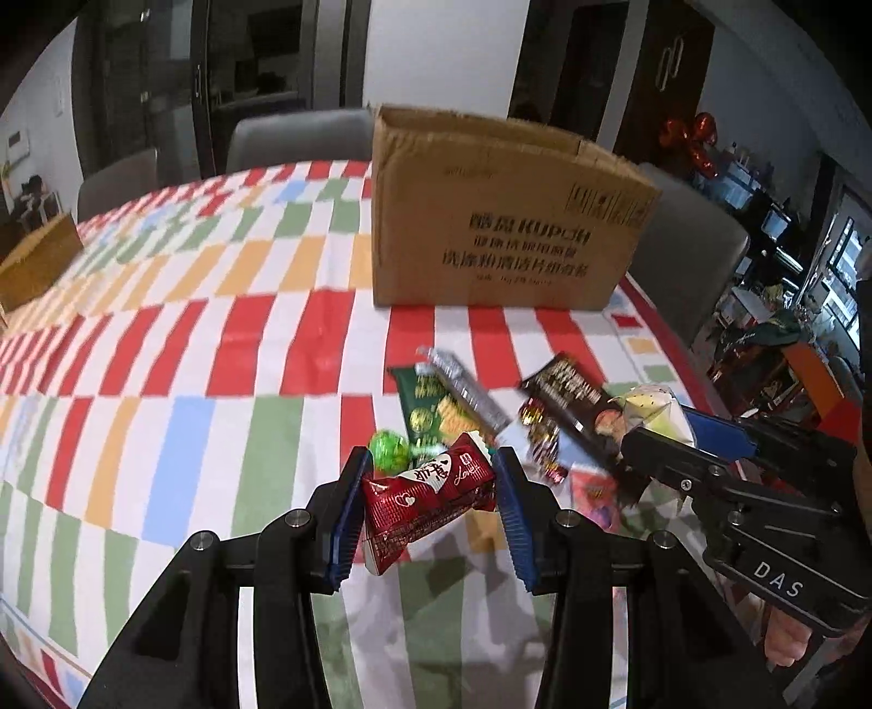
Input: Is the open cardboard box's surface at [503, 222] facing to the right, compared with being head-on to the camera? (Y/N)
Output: Y
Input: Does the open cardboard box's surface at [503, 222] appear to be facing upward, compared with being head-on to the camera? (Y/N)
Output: N
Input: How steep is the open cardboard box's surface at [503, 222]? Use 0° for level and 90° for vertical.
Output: 88 degrees.
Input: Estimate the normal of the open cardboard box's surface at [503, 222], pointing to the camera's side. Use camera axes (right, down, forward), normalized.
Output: (0.13, 0.77, -0.62)
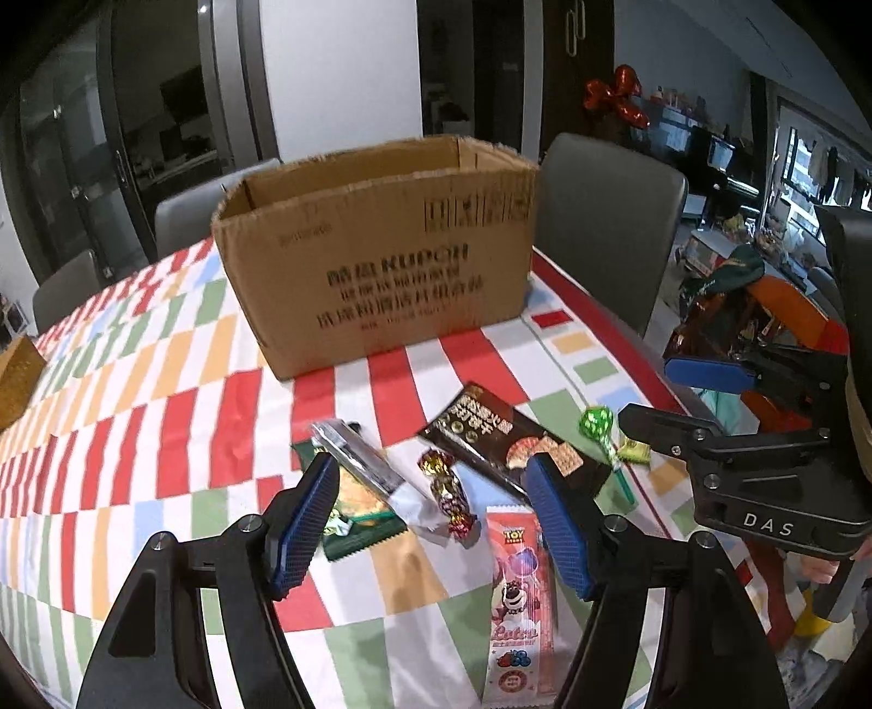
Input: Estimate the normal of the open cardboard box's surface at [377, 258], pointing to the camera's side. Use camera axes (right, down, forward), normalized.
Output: (0.33, 0.69, -0.64)
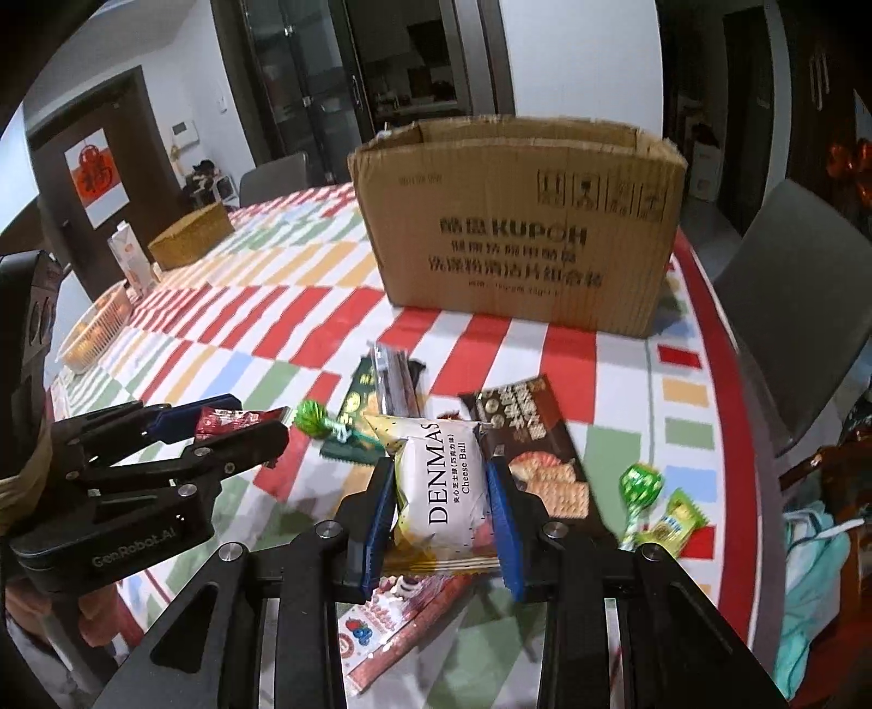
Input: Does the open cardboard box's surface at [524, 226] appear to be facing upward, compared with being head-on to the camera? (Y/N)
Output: N
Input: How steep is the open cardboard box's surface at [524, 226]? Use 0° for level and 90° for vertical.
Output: 88 degrees.
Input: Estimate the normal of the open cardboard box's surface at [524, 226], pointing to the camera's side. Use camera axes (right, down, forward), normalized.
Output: (-0.34, 0.73, -0.59)
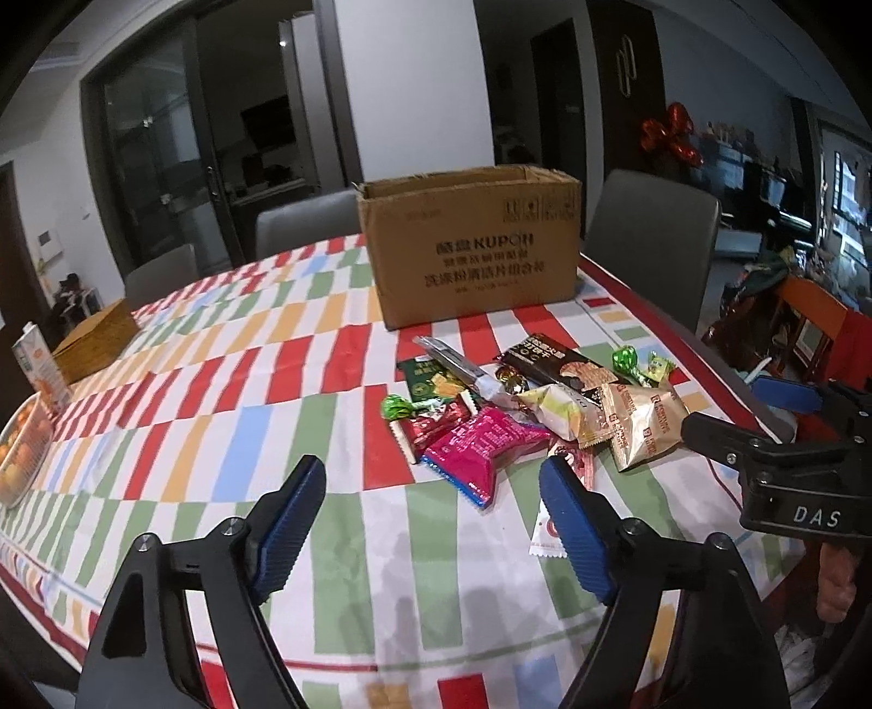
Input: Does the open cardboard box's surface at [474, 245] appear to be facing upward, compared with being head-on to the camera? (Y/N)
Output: N
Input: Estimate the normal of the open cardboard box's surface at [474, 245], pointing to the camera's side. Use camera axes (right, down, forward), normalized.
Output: (0.15, 0.61, -0.77)
